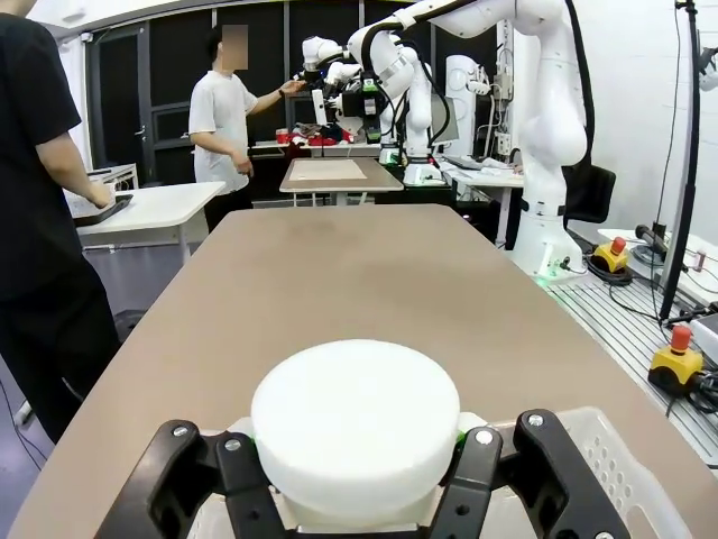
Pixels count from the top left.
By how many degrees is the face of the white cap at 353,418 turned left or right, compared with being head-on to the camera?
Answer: Left by 2 deg.
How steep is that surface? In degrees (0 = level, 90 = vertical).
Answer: 5 deg.
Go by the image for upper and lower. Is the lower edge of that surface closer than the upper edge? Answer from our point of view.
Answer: Yes.
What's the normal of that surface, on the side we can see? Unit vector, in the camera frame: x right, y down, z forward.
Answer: [-0.02, -0.89, -0.46]
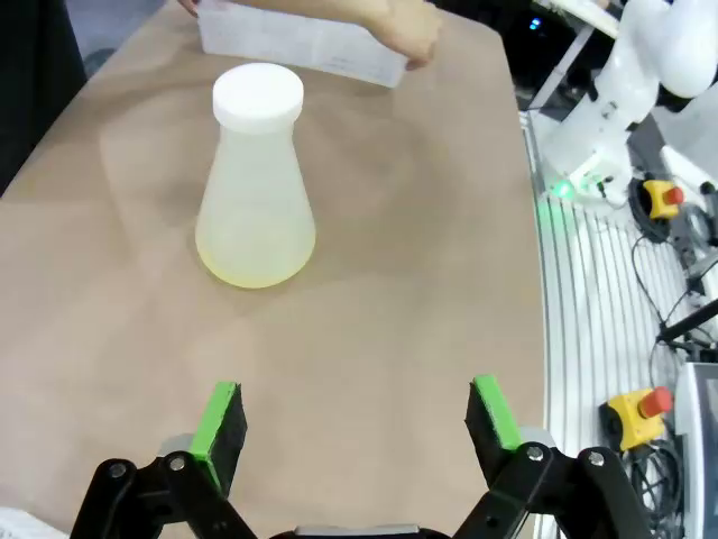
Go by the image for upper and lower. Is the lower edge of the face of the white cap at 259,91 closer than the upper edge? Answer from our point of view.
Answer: Yes.
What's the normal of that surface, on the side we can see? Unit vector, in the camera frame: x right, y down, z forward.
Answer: [0.20, -0.40, -0.89]
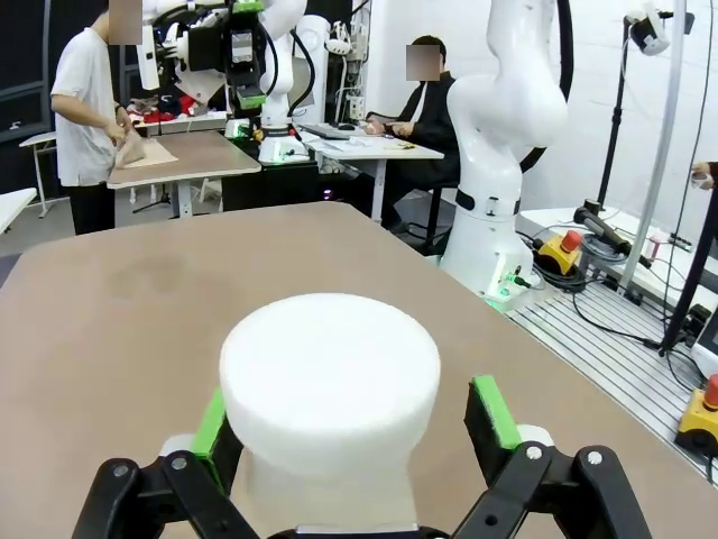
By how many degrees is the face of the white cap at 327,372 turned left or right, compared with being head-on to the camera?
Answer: Right by 6 deg.
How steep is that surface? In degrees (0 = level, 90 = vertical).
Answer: 2 deg.
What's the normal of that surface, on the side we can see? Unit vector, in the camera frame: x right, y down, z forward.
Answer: [0.11, -0.89, -0.44]
